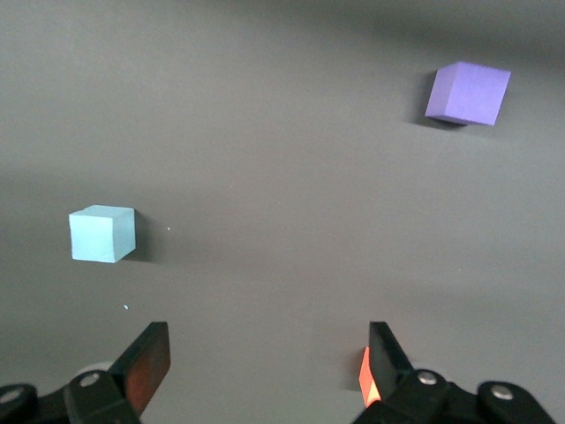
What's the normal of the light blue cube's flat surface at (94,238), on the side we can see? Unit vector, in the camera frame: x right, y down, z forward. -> x=0.00, y=0.19, z=-0.98
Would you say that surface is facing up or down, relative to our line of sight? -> Down.
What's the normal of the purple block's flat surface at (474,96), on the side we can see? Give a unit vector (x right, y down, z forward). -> x=-0.05, y=0.24, z=-0.97
